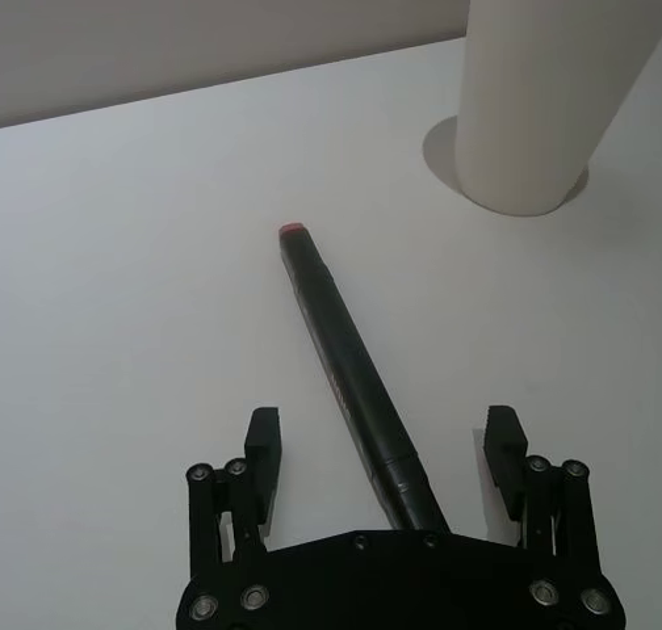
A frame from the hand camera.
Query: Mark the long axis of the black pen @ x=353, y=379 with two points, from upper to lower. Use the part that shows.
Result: x=285, y=225 and x=426, y=541
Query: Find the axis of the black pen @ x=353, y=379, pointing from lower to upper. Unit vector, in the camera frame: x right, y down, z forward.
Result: (-0.33, -0.74, 0.58)
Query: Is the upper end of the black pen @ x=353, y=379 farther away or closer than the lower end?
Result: farther away
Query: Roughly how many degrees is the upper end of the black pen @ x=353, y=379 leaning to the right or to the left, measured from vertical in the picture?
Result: 24 deg left
